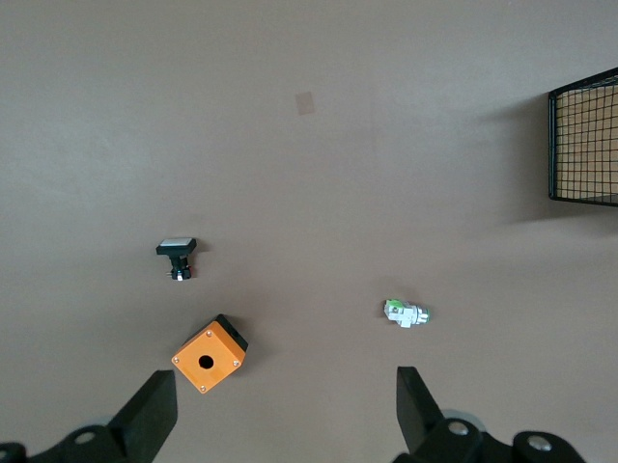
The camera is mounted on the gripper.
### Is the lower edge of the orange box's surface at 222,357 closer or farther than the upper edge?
farther

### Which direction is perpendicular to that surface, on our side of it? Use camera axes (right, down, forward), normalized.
(-0.02, 0.14, -0.99)

